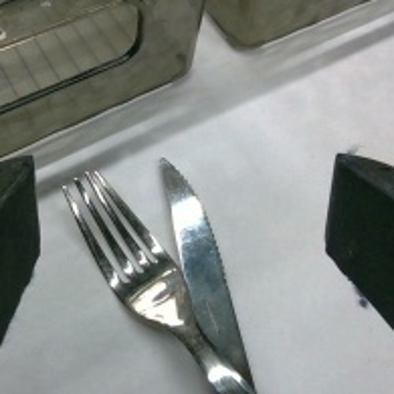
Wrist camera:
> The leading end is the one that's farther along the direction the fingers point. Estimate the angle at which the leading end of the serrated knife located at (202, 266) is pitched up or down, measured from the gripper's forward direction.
43 degrees up.
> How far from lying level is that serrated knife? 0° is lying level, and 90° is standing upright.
1 degree.
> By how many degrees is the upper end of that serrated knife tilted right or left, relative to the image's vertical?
18 degrees left.
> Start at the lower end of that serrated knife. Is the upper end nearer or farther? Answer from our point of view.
Farther.
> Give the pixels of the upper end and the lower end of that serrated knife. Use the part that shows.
(168, 158) and (241, 388)
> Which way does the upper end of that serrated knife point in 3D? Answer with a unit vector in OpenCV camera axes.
x=-0.29, y=-0.88, z=0.36
